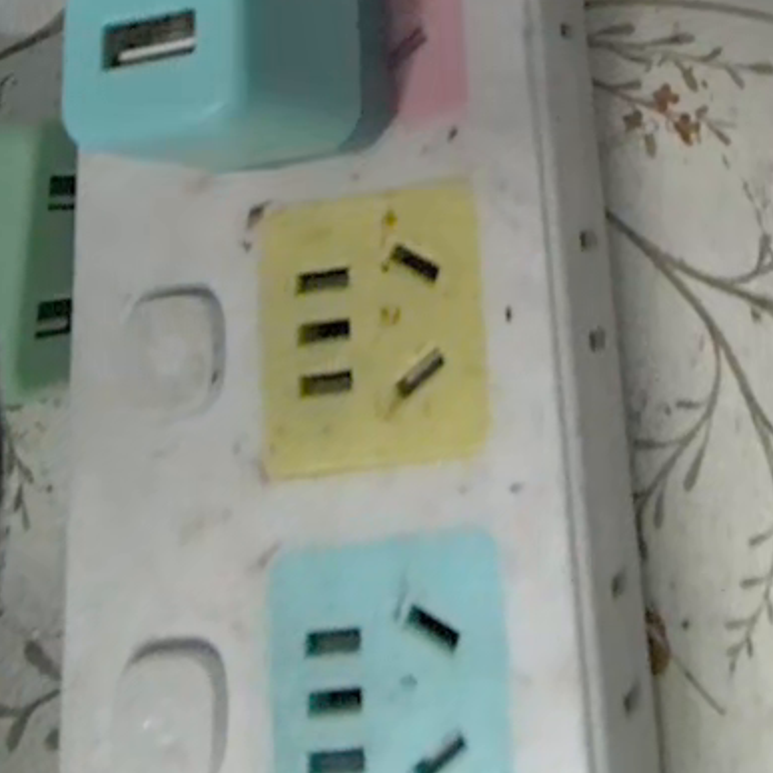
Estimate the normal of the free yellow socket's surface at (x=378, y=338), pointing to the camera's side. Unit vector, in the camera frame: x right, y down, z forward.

[-0.38, 0.10, -0.92]

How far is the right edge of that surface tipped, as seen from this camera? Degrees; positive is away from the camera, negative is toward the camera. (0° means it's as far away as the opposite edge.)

-23

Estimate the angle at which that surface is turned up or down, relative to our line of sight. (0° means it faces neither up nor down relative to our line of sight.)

5 degrees down.

